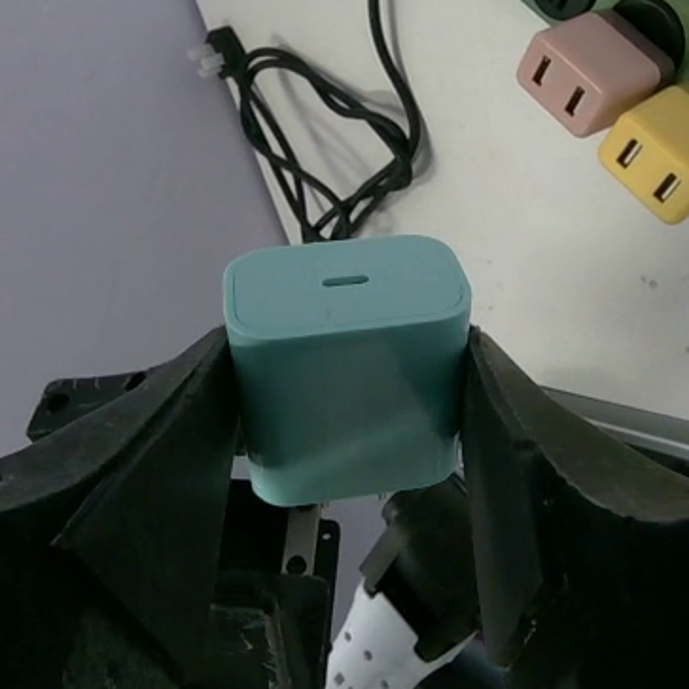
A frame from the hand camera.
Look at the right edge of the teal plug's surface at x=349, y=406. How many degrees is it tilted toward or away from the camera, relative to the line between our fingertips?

9 degrees away.

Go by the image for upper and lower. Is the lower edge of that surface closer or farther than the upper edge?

Farther.

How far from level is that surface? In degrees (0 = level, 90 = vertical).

59 degrees.

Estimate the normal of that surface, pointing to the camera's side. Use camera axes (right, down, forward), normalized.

x=0.11, y=0.61, z=-0.78

